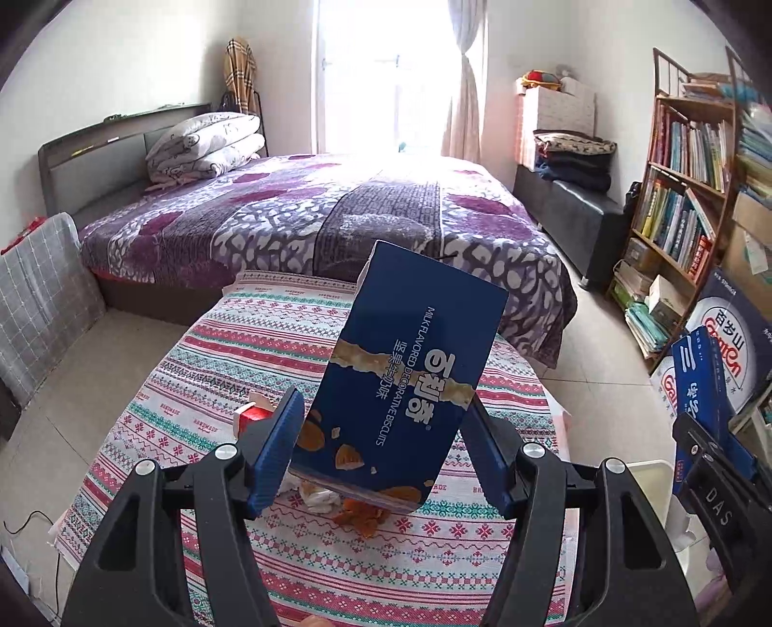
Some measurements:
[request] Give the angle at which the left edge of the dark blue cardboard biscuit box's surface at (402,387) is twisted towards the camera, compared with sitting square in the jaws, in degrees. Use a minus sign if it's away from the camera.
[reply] -3
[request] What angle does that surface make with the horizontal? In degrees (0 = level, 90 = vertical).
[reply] 46 deg
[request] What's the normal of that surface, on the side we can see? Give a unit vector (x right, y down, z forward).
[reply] [-0.02, -0.10, -0.99]
